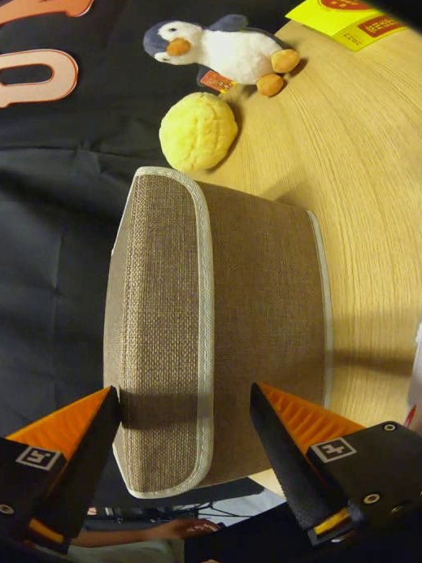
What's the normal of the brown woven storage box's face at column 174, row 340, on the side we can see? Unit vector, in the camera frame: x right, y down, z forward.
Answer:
x=0.35, y=-0.22, z=-0.91
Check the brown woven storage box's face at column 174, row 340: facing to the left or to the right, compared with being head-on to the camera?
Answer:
to the right
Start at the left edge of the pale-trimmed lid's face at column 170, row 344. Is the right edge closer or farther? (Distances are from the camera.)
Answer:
farther
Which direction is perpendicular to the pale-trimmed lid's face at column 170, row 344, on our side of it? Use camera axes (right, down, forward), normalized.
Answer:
x=0.34, y=-0.22, z=-0.92
